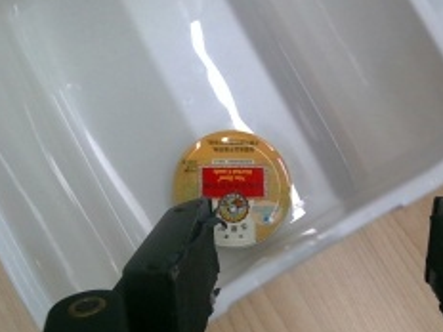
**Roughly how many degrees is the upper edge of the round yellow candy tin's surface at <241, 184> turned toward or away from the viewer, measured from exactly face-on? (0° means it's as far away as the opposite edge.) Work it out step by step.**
Normal (right, down, forward): x=-0.06, y=-0.17, z=-0.98
Result: 7° away.

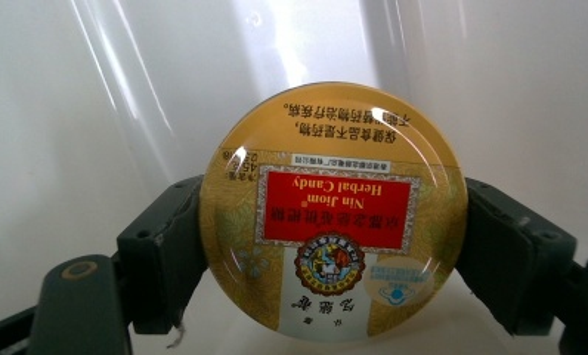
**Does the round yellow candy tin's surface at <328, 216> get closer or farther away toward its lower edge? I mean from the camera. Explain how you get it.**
Normal (right, down, forward): x=-0.02, y=0.17, z=-0.98
Result: Farther away.

